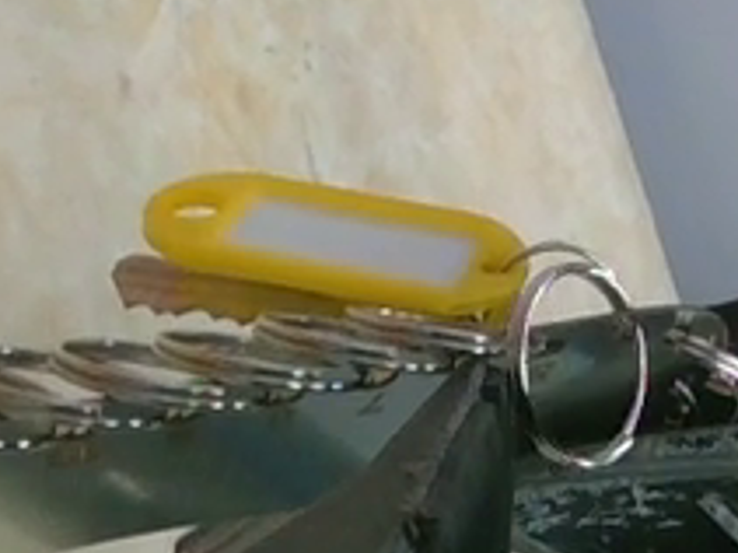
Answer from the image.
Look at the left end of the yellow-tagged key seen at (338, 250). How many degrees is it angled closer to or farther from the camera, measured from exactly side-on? closer by 2 deg
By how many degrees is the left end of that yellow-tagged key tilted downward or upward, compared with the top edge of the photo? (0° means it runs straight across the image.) up by 12 deg
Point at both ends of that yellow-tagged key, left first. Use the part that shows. (146, 208) and (521, 289)
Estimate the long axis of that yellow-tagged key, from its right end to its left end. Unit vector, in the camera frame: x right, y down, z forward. [-0.98, -0.21, -0.05]
